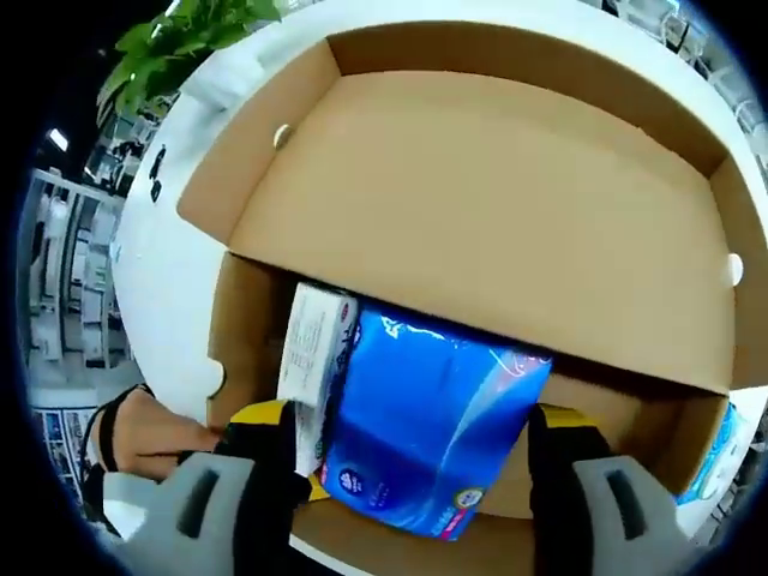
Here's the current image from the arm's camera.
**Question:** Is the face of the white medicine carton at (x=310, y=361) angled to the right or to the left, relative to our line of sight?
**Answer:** Left.

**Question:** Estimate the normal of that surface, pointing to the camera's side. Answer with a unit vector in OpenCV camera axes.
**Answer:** x=-0.33, y=-0.12, z=-0.94

